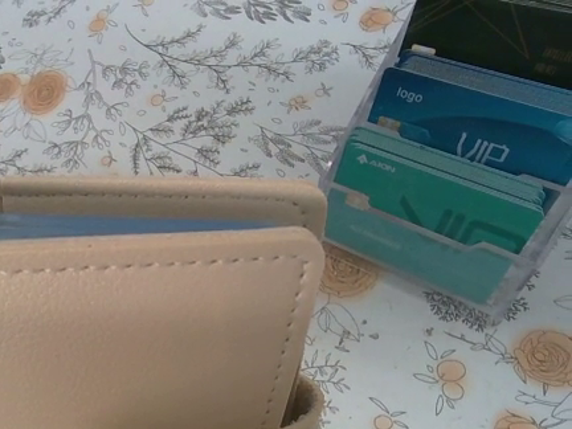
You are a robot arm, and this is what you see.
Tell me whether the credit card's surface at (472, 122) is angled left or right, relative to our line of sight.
Left.
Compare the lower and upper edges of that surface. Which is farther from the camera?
The lower edge.
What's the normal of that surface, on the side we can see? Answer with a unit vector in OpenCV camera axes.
(-0.44, 0.35, -0.83)
